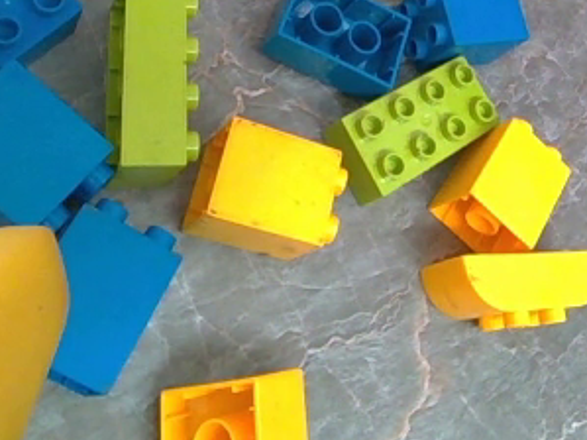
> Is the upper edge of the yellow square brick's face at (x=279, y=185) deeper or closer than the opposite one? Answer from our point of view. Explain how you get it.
Normal (right, down, forward): x=0.35, y=-0.16, z=-0.92
Result: Deeper.
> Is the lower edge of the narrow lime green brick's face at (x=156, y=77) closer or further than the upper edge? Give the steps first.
Normal (right, down, forward): x=0.35, y=-0.17, z=-0.92
Result: Closer.
